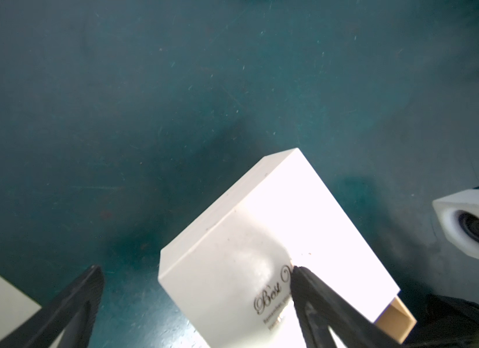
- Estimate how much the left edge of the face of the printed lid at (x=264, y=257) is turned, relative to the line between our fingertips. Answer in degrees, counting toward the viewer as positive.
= 7
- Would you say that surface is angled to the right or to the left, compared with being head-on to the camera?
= Right.
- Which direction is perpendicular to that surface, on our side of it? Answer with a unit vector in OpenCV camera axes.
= [0.33, -0.03, -0.94]
